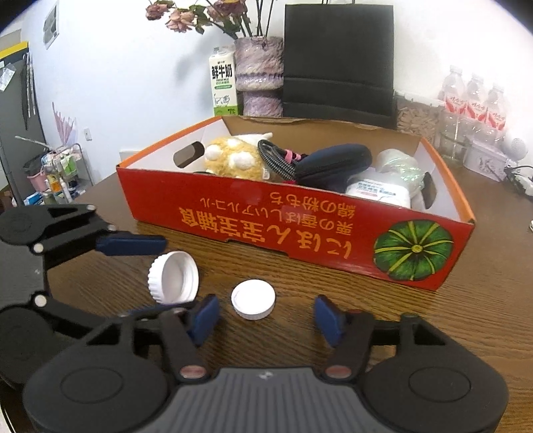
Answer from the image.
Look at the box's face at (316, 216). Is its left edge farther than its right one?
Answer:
Yes.
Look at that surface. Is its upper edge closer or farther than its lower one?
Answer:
Closer.
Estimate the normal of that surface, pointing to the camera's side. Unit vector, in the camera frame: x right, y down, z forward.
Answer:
(-0.37, 0.58, -0.73)
